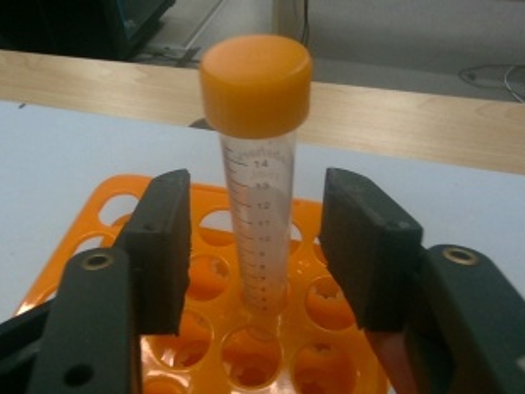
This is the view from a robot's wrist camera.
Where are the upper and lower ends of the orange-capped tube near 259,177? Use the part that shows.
253,35 and 264,313
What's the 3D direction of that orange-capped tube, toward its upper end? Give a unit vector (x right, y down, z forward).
(-0.02, -0.69, -0.73)
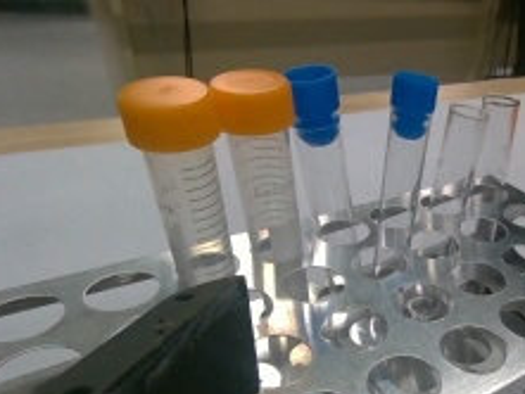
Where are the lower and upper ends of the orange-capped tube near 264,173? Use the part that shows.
280,267 and 247,70
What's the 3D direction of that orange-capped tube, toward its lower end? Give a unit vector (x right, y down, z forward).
(0.12, 0.86, 0.49)
